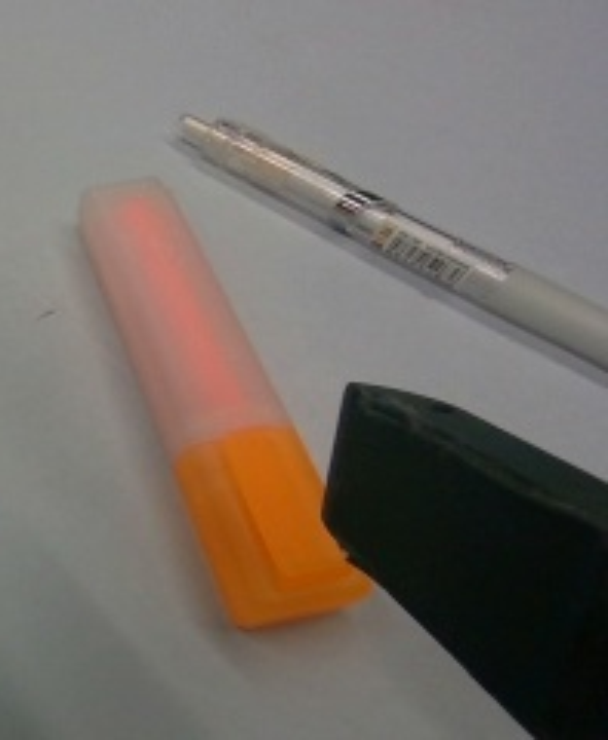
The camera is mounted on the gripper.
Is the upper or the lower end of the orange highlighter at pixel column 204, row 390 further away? Upper.
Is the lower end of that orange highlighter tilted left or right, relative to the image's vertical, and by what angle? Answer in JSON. {"direction": "right", "degrees": 23}
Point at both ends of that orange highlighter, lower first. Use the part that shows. column 302, row 620 and column 114, row 182
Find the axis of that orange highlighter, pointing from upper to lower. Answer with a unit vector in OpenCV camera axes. (0.39, 0.82, -0.41)
